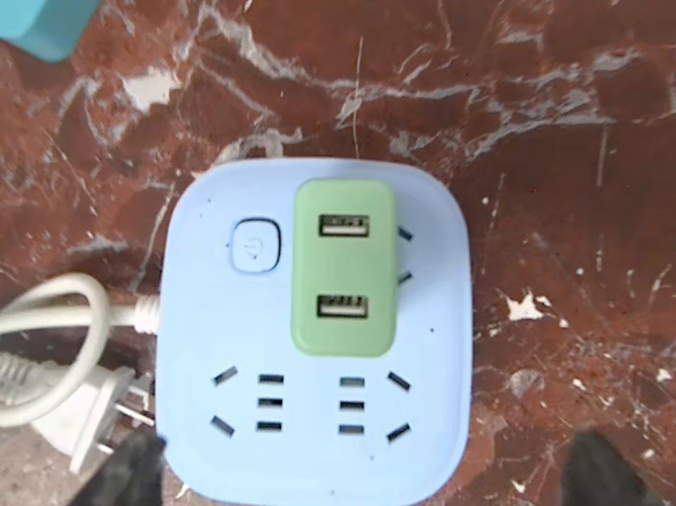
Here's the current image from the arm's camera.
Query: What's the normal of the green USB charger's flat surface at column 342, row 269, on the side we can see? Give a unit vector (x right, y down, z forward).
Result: [-0.07, 0.07, -0.99]
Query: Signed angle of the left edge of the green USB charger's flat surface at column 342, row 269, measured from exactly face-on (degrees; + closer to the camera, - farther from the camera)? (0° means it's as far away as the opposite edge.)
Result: -4
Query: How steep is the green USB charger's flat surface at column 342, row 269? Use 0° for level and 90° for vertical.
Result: 2 degrees.
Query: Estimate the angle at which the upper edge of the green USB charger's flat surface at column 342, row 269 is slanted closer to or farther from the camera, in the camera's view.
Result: 5 degrees closer.
